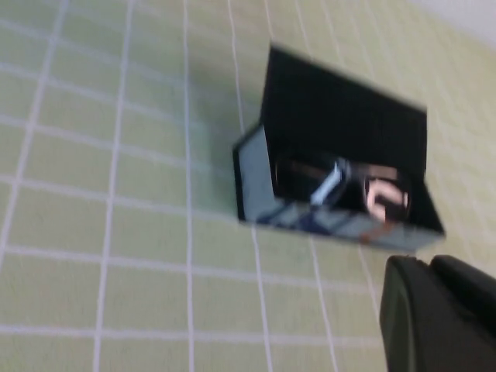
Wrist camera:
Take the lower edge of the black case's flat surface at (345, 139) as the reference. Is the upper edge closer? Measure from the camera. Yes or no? No
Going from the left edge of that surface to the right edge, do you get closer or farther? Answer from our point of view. Farther
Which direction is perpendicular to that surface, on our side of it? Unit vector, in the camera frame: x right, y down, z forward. (0.47, -0.17, -0.86)
